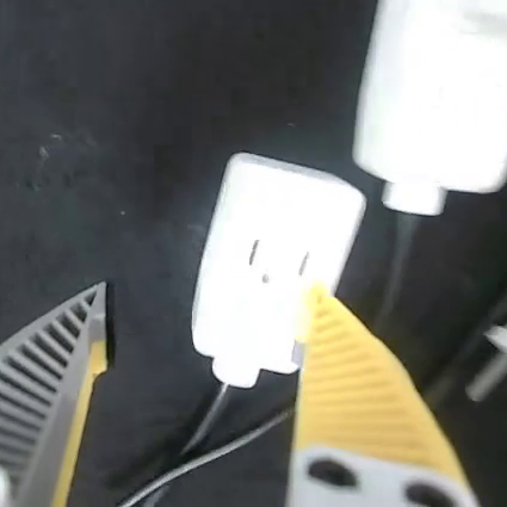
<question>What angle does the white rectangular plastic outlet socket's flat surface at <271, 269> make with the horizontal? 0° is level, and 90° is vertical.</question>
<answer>2 degrees</answer>
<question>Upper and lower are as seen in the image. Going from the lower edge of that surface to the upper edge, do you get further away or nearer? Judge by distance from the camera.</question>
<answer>Nearer</answer>
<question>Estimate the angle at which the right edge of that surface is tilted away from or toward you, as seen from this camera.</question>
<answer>9 degrees away from me</answer>
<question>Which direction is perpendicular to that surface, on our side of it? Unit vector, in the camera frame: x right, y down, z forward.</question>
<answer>(0.11, 0.34, -0.93)</answer>
